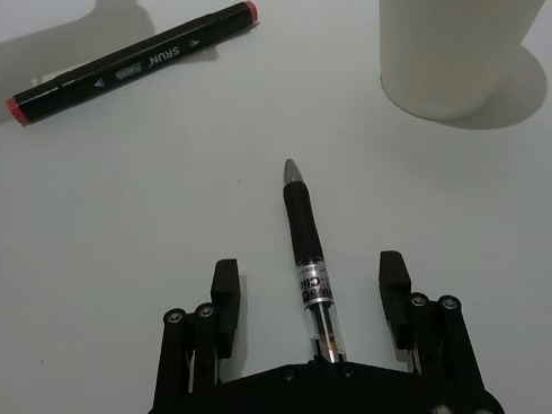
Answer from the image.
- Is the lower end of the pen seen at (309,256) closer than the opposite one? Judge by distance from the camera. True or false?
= True
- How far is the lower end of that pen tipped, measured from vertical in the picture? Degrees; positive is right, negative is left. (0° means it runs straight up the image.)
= 12
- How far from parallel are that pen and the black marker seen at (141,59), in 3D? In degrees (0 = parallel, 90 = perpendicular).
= 65 deg
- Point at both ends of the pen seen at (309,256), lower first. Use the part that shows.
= (332,364) and (288,159)
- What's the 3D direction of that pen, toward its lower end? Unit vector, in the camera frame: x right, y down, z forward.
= (0.16, 0.85, -0.51)
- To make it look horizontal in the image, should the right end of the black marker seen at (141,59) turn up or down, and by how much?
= Turn it 23 deg down
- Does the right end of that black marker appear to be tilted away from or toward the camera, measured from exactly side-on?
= Away
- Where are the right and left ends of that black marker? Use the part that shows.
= (257,10) and (12,114)
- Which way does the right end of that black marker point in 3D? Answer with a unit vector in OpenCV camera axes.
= (0.83, -0.51, 0.25)
